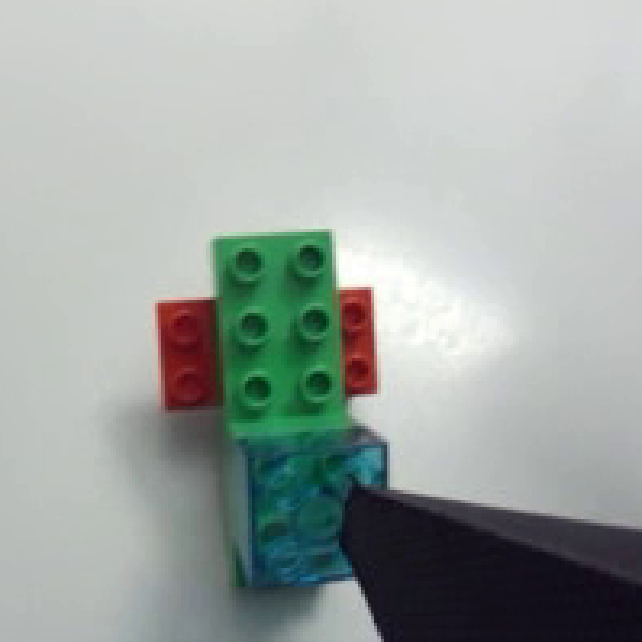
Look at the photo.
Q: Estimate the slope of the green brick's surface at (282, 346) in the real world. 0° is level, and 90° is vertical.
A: 27 degrees
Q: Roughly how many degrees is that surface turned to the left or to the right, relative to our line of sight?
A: To the right by 11 degrees
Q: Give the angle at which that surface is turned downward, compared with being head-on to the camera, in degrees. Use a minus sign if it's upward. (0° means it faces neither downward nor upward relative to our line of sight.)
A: 0
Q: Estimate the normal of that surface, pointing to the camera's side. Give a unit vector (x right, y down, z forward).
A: [0.24, -0.03, -0.97]
